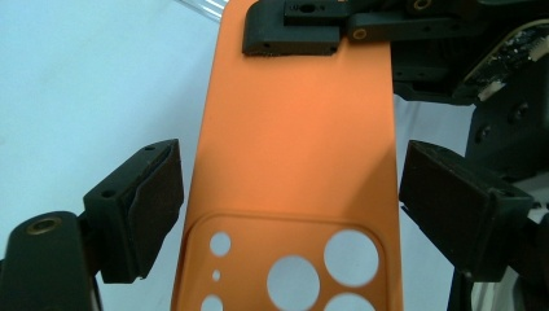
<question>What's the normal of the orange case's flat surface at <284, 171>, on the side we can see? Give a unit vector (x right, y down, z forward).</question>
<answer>x=-0.02, y=-0.28, z=-0.96</answer>
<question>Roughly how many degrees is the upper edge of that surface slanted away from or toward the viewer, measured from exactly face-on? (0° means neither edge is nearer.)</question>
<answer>away from the viewer by 13°</answer>
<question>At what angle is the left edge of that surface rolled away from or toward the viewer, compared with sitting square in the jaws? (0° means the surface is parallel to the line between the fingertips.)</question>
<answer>away from the viewer by 1°</answer>
